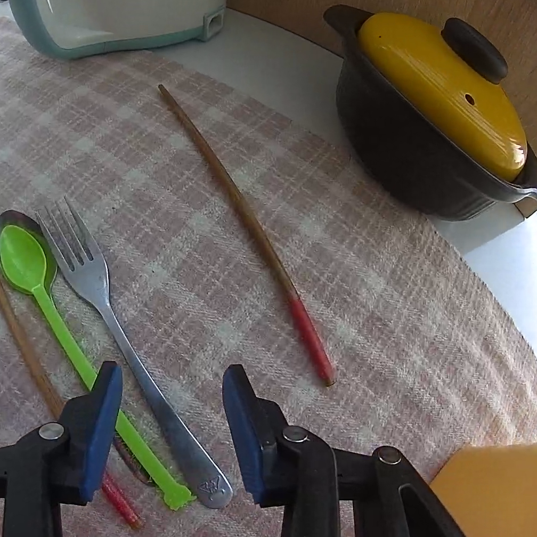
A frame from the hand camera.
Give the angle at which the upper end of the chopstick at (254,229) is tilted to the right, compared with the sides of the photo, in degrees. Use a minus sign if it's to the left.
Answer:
-30
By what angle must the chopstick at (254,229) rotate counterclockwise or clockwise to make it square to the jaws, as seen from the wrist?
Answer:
Turn it CW by 27 degrees
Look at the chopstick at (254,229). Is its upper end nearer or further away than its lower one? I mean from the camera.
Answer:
Further away
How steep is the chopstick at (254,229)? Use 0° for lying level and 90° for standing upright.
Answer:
0 degrees
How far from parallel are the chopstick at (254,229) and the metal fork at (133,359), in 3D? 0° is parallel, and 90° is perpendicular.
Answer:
7 degrees
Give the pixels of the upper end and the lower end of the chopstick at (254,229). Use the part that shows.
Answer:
(159,84) and (332,384)
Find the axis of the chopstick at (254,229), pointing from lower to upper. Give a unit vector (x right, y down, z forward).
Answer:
x=-0.47, y=-0.86, z=0.20
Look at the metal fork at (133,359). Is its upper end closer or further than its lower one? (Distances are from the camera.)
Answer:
Further
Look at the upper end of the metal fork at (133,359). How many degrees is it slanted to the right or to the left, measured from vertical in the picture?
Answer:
Left by 29 degrees
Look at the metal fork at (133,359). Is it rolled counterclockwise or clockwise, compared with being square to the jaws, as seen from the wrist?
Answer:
CCW
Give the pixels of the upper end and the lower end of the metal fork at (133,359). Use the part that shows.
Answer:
(54,204) and (223,507)
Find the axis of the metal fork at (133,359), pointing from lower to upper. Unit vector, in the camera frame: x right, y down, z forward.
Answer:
x=-0.57, y=-0.81, z=0.15
